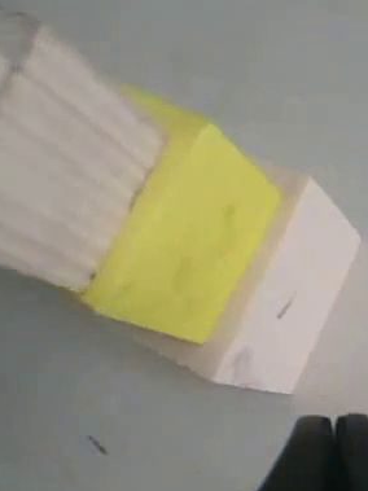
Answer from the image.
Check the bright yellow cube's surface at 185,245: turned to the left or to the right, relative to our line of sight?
Right

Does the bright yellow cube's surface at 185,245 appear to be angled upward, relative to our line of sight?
No

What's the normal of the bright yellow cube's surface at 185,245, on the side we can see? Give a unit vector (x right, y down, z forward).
[0.73, 0.36, -0.58]

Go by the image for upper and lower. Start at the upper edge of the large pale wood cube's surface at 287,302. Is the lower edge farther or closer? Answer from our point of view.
Farther

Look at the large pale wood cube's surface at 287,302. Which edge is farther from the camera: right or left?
Right

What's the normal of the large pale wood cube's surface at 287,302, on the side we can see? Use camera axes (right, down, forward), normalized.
[0.75, 0.33, -0.57]

